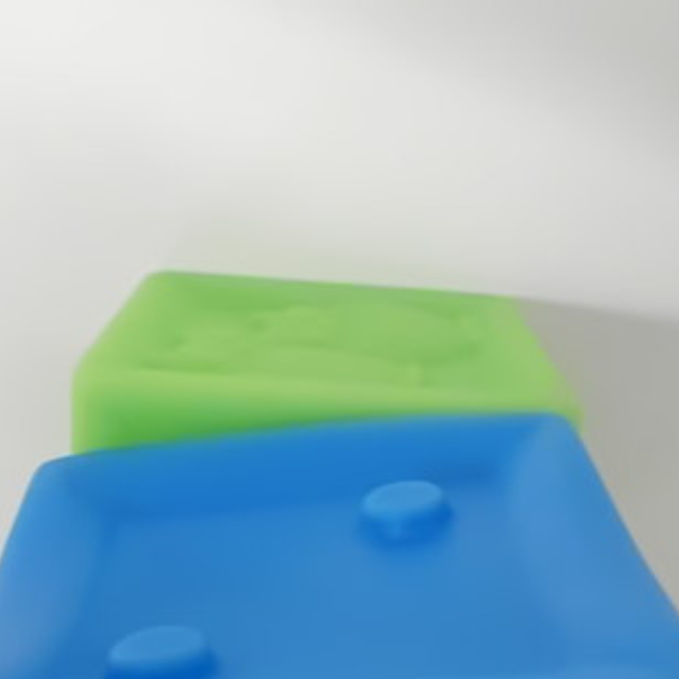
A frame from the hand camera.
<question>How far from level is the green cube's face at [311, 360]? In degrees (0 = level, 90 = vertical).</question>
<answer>88 deg</answer>
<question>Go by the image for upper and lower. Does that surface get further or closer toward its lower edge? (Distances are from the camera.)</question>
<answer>closer</answer>
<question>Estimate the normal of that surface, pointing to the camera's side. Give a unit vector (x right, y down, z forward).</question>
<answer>x=0.08, y=-0.96, z=-0.28</answer>
